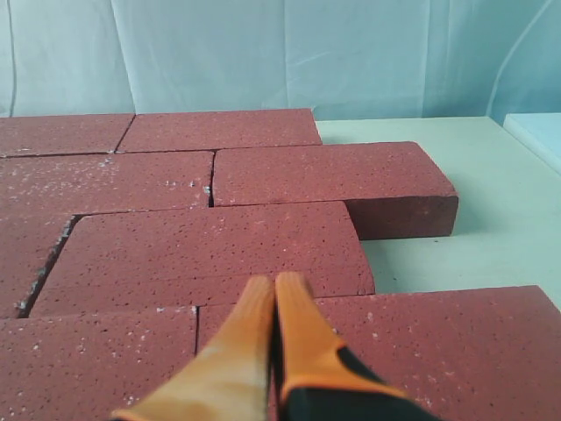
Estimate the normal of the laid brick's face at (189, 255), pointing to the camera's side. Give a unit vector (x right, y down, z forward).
[0.00, -0.81, -0.58]

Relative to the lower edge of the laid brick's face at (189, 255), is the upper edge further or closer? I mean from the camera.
Further.

